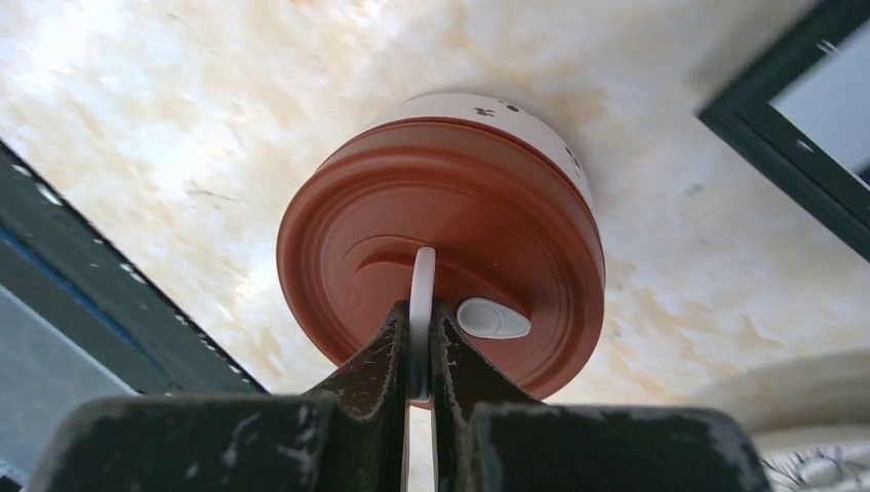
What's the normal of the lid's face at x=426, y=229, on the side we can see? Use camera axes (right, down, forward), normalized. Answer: (-0.19, 0.53, -0.83)
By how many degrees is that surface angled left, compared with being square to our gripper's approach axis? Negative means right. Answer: 12
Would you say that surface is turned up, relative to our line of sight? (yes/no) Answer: no
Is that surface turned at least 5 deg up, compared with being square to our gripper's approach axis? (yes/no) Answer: yes
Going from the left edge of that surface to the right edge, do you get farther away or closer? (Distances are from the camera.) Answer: closer
